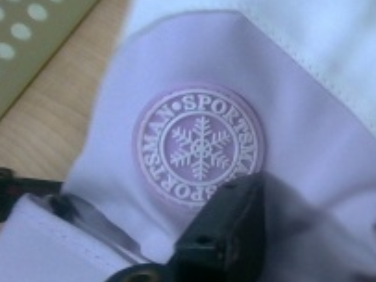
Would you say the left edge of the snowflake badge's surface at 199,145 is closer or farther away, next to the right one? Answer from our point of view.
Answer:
farther away
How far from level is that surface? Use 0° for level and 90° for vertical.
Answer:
34 degrees
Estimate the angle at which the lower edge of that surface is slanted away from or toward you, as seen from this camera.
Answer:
toward me by 1 degree
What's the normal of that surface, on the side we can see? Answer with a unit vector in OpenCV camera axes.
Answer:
(-0.34, -0.02, -0.94)
